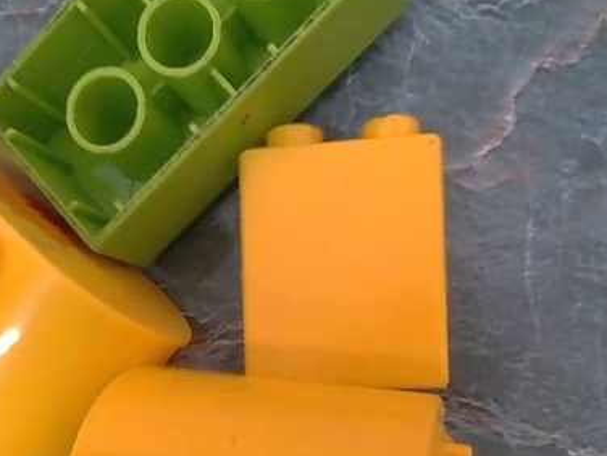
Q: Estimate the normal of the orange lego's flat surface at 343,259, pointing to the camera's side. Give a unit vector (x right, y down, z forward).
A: x=-0.16, y=-0.20, z=-0.97
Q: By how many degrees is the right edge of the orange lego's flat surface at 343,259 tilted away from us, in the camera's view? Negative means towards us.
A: -6
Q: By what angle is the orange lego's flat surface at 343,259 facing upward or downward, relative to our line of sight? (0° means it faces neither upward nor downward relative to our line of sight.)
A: 9° up.
